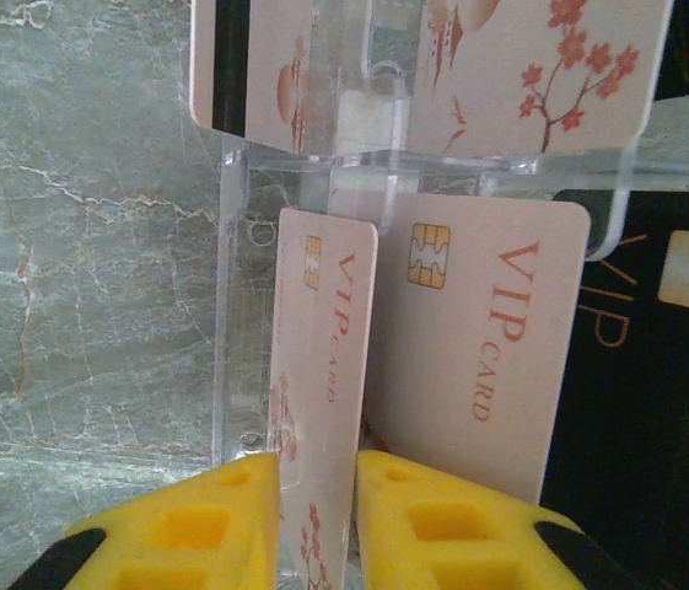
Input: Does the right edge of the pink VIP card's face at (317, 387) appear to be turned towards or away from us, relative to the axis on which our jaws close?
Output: Towards
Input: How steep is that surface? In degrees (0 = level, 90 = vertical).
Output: 72°
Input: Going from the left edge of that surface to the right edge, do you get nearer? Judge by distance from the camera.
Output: Yes
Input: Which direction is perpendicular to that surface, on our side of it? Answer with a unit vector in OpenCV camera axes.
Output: [-0.88, 0.01, -0.48]
